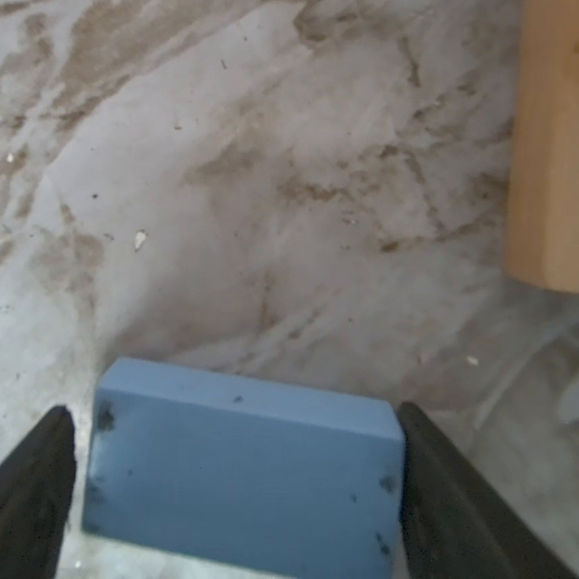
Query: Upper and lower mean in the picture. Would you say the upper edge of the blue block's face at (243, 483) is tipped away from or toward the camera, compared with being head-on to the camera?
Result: toward the camera
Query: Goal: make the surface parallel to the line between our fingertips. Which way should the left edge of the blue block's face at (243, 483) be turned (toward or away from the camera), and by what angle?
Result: turn it toward the camera by 6°
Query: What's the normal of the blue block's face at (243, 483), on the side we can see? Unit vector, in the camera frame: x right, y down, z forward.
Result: x=0.02, y=0.16, z=-0.99
